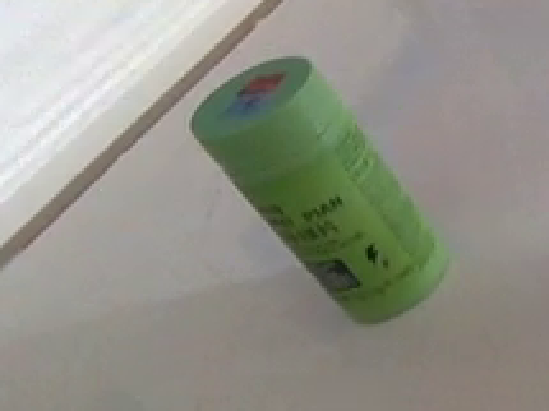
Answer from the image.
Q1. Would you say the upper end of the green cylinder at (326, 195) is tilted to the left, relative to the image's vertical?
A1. Yes

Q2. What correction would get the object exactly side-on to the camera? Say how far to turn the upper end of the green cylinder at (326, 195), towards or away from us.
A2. Turn it away from us by 27°

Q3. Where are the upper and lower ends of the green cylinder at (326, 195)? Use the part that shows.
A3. (233, 76) and (414, 307)

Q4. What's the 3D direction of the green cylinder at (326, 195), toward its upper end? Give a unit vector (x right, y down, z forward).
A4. (-0.54, -0.72, -0.43)

